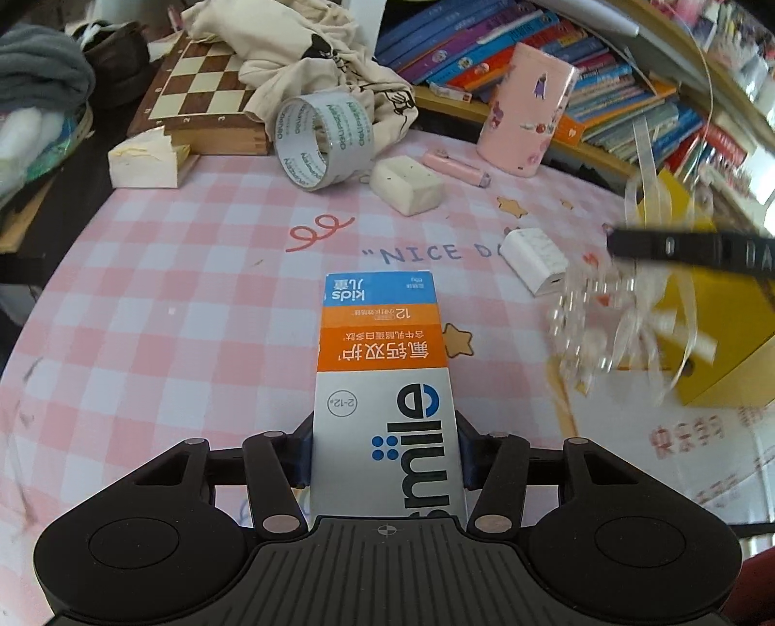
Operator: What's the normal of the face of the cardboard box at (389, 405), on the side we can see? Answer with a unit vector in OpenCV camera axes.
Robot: x=-0.02, y=-0.64, z=-0.77
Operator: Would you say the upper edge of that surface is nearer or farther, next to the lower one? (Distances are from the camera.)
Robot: farther
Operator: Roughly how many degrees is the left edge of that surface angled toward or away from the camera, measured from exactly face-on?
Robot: away from the camera by 1°
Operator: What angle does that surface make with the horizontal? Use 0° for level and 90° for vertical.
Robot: 13°
